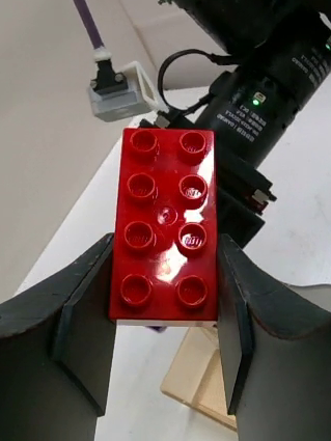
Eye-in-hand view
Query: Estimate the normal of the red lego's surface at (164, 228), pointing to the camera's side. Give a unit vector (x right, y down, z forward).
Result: [-0.02, -0.37, -0.93]
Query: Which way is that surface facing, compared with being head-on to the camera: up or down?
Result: up
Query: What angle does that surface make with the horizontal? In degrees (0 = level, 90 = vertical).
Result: 31°
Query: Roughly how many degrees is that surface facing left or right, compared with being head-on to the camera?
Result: left by 1°
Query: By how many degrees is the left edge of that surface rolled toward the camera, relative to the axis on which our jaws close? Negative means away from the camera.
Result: 1
